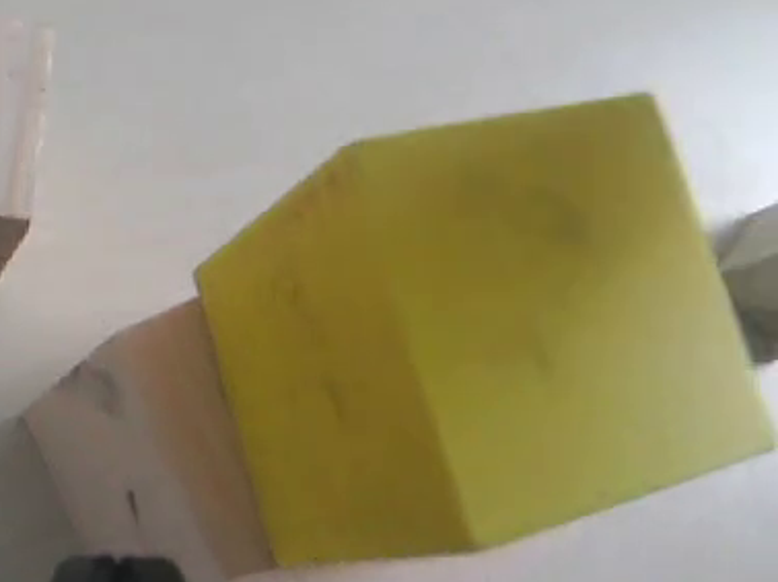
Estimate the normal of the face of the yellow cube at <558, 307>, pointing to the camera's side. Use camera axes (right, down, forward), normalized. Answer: (0.53, -0.29, -0.80)
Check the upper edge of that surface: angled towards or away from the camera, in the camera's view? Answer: away from the camera
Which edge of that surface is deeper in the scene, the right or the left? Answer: the right edge
